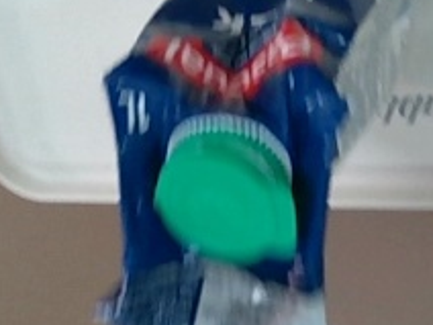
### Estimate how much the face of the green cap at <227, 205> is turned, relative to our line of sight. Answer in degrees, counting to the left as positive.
19

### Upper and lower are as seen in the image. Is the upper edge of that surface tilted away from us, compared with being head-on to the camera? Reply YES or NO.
NO

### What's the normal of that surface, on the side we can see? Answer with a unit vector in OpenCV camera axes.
(-0.30, 0.41, -0.86)

